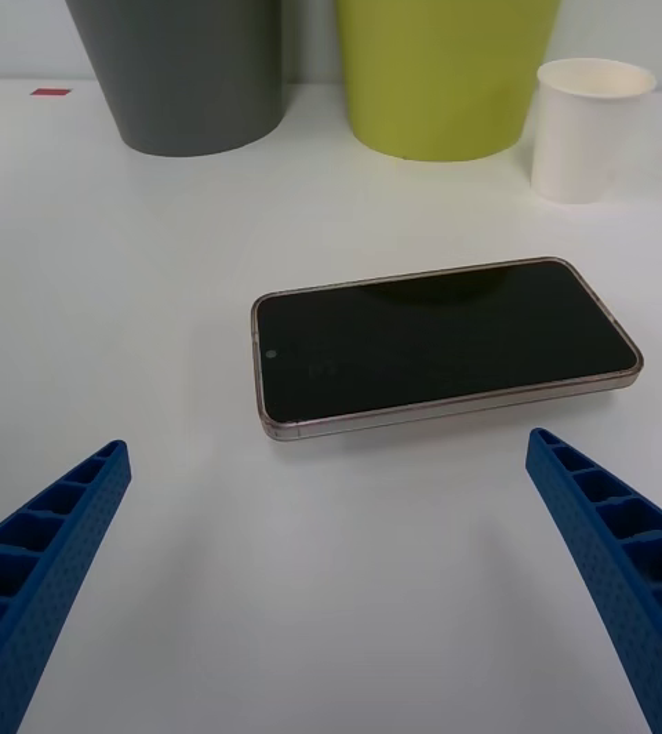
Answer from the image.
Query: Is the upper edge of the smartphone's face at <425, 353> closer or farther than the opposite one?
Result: Farther.
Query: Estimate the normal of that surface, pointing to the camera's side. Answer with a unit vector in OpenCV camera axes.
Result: x=-0.03, y=-0.65, z=-0.76
